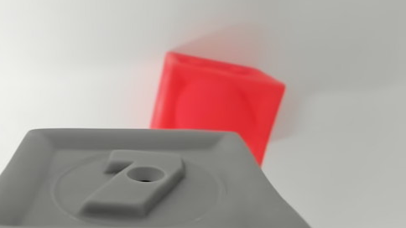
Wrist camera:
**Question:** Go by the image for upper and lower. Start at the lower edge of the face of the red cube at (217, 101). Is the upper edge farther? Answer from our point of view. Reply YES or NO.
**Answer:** NO

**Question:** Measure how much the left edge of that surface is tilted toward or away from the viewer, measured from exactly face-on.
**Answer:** Toward by 8°

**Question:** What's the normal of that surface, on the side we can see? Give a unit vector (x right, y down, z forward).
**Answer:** x=0.10, y=0.22, z=-0.97

